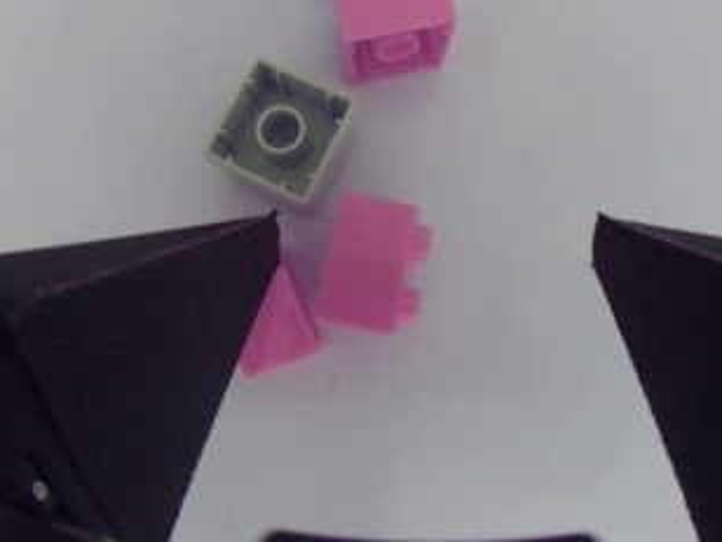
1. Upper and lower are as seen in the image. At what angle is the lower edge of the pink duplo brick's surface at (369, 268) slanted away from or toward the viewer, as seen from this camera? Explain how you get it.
Normal (right, down, forward): [-0.01, -0.04, -1.00]
Result: 3 deg toward the viewer
